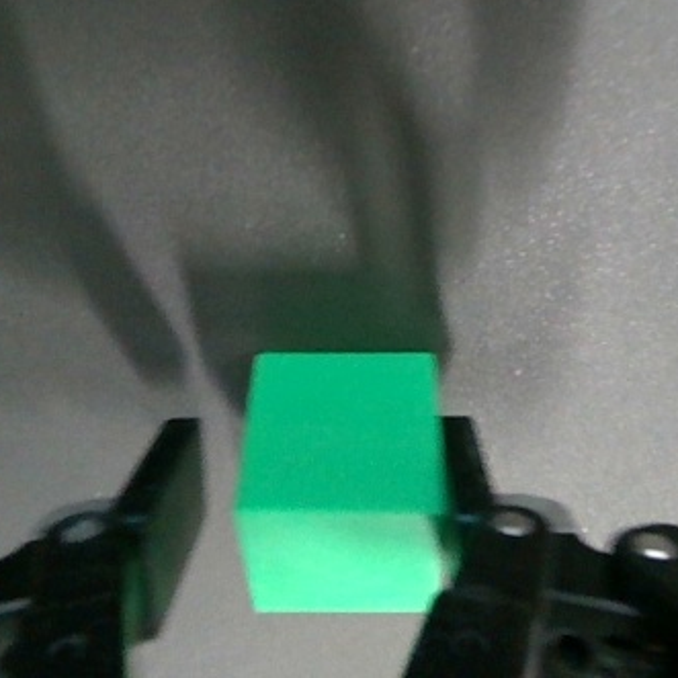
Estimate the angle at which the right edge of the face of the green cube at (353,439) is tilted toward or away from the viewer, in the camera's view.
0 degrees
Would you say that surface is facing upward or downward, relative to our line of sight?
up
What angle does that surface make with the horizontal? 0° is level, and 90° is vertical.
85 degrees
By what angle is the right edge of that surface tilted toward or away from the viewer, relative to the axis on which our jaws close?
2 degrees away
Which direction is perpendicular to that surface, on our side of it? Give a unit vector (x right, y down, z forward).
[-0.01, -0.63, -0.78]
